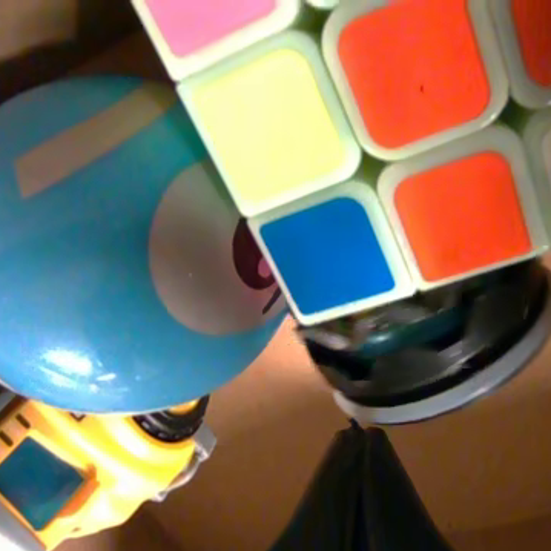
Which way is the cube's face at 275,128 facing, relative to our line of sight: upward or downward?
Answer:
downward
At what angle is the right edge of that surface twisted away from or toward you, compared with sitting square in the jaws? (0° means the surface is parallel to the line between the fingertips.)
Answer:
3 degrees toward me
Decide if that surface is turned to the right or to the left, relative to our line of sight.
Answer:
to the left
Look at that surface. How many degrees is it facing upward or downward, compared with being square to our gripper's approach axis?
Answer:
1 degree downward
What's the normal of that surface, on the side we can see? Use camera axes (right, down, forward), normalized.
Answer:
(-0.21, 0.45, -0.87)
